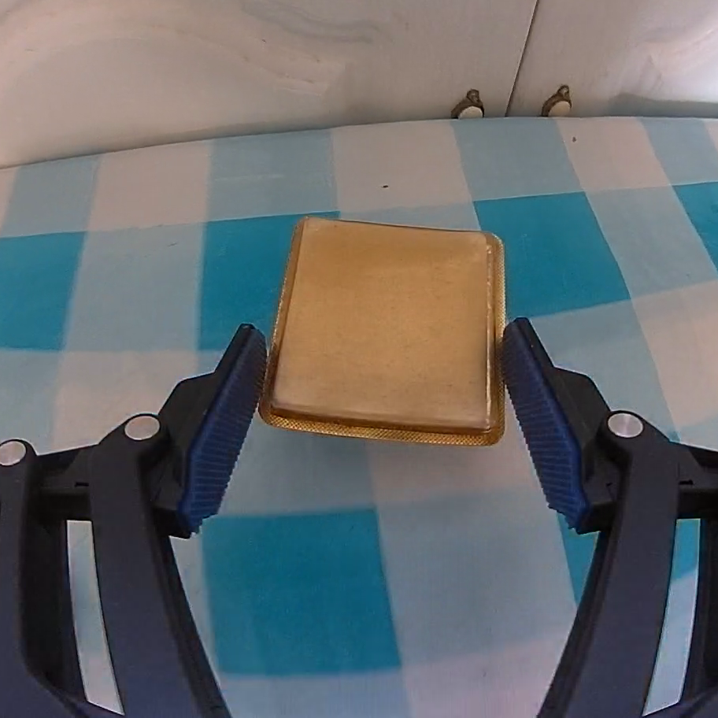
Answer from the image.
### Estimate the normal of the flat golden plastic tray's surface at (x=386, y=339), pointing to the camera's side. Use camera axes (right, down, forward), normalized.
(-0.03, -0.28, -0.96)

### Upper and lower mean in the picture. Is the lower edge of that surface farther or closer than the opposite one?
Closer.

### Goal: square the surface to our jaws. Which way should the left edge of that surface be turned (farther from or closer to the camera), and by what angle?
0 degrees.

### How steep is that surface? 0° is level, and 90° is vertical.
4 degrees.

